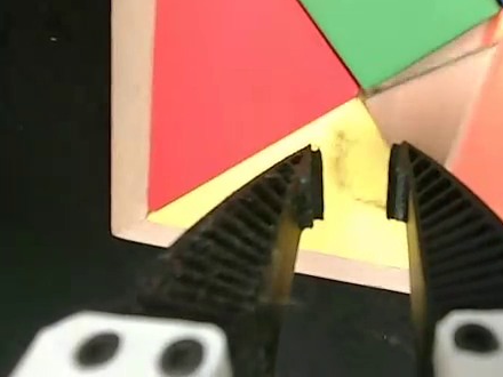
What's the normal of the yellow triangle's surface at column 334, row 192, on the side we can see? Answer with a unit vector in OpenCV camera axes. x=-0.15, y=0.57, z=-0.81
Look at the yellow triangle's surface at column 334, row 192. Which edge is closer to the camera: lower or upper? the upper edge
